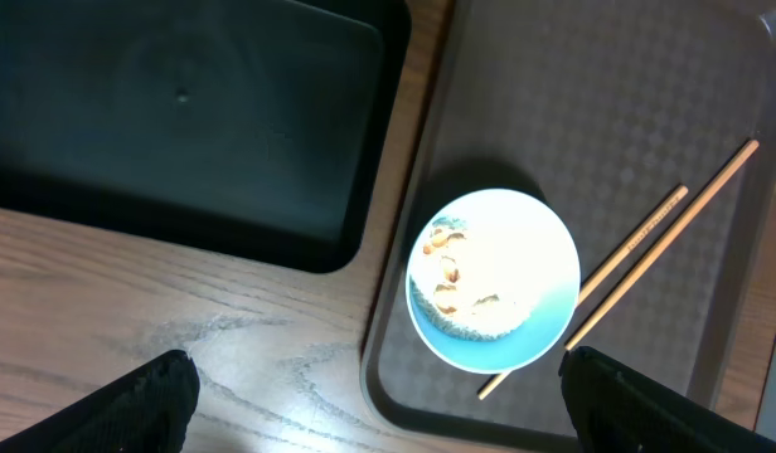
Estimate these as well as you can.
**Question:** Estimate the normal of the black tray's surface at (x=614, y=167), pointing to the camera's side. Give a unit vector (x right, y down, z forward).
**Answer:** x=0.19, y=0.04, z=-0.98

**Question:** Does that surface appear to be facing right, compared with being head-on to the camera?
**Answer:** Yes

